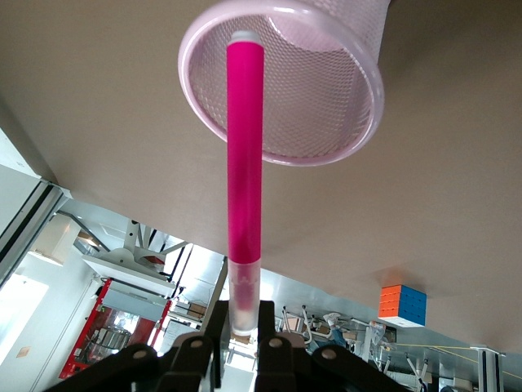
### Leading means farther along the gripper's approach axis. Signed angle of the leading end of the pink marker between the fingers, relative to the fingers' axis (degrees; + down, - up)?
71

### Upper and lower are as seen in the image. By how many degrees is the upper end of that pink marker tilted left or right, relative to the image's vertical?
0°

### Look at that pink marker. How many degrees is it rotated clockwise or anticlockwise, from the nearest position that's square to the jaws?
3° clockwise

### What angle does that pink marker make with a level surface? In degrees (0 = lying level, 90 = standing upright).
38°

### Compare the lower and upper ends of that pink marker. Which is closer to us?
Upper

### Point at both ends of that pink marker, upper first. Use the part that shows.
245,31 and 244,335

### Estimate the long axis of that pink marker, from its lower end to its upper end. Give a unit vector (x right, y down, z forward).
[0.02, -0.92, -0.40]

